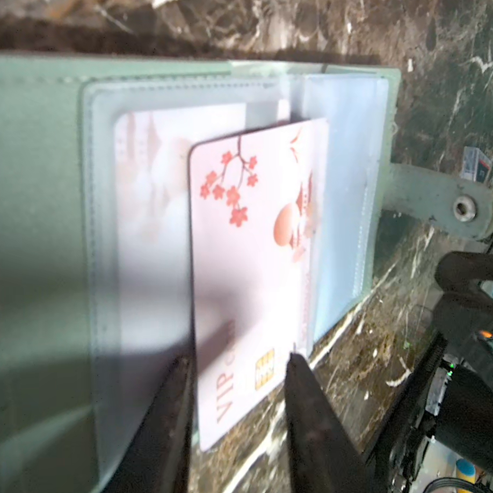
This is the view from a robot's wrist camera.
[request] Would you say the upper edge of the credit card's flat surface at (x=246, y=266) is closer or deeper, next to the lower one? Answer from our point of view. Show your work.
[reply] Normal (right, down, forward): [0.71, 0.35, -0.62]
Result: closer
